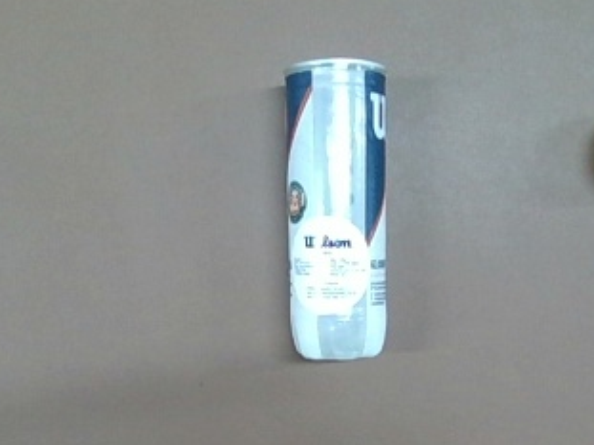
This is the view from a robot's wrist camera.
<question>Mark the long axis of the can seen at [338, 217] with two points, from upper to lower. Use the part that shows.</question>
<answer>[340, 60] and [337, 360]</answer>
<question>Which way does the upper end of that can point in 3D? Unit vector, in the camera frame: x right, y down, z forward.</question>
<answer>[0.01, -1.00, 0.01]</answer>
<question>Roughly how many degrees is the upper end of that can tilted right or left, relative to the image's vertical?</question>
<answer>Right by 1°.</answer>
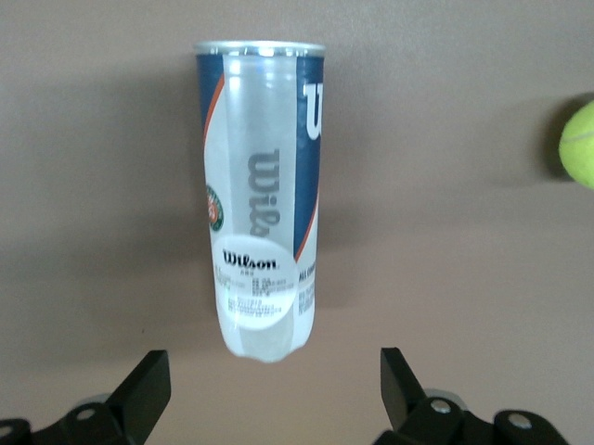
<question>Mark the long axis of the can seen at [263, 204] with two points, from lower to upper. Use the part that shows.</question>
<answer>[263, 362] and [264, 41]</answer>
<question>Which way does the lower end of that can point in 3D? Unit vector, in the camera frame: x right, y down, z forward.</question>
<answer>[-0.04, 0.91, 0.40]</answer>
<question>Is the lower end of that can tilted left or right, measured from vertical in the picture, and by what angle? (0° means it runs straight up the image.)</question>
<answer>0°.</answer>
